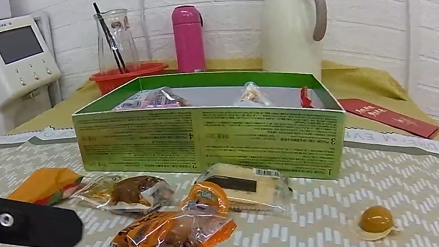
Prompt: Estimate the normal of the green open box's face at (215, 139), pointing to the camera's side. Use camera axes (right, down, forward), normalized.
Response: [-0.14, 0.33, -0.93]

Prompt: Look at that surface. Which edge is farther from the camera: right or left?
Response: Left

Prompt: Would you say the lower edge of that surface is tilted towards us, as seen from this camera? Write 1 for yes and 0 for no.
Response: 0

